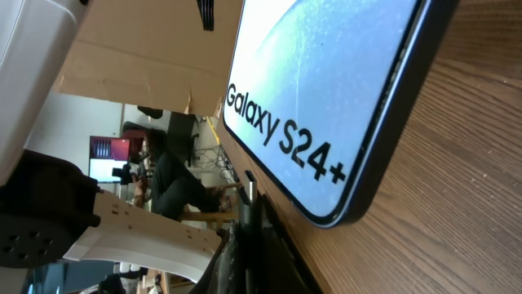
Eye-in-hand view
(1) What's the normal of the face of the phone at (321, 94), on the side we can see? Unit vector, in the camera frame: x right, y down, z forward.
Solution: (-0.87, -0.07, -0.50)
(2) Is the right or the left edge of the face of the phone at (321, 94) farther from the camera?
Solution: Left
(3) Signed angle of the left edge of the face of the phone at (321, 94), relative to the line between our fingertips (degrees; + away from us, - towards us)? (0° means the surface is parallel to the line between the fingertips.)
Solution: 60
